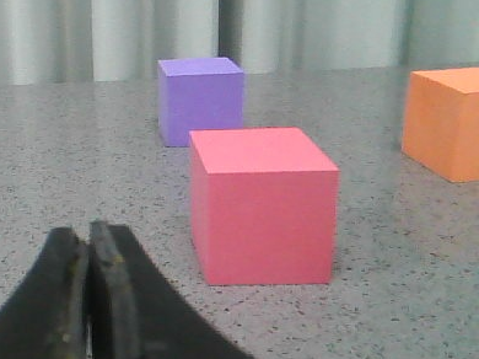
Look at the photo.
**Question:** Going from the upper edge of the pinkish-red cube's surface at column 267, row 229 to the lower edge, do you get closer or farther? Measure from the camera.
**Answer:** farther

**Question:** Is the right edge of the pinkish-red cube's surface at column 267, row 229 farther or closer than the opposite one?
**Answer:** farther

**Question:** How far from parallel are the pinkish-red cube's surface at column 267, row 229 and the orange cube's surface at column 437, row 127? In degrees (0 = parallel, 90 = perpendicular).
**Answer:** 83°

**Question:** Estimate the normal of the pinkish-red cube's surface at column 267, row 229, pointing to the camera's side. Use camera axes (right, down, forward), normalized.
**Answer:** [0.18, 0.40, -0.90]

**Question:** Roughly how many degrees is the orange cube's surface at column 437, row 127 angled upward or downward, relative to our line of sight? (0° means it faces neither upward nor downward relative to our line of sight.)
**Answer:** 8° down

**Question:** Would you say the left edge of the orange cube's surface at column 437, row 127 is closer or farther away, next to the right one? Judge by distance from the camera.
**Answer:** farther away

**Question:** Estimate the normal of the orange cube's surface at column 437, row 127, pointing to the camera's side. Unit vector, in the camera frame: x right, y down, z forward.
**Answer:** [-0.95, 0.10, -0.29]

